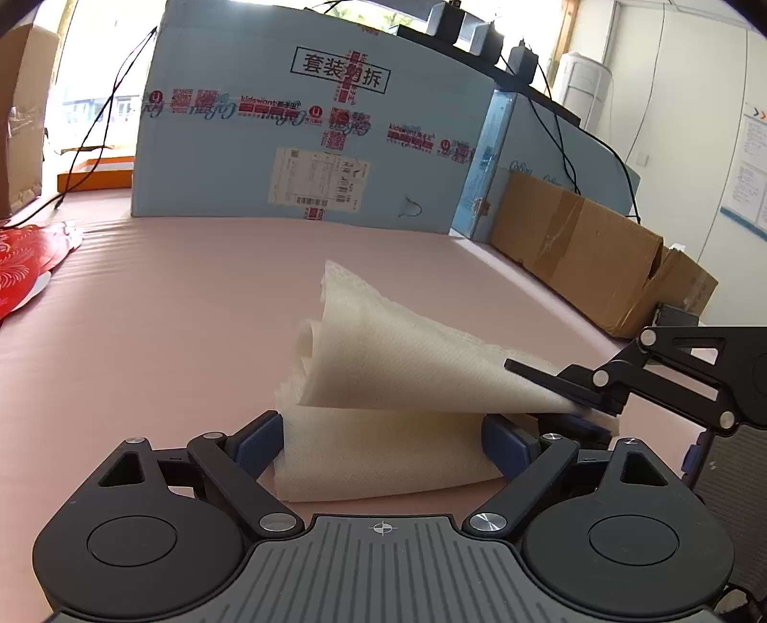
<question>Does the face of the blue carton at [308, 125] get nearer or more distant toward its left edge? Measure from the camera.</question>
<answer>nearer</answer>
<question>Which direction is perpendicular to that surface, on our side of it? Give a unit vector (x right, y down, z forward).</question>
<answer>x=0.44, y=0.49, z=-0.75</answer>
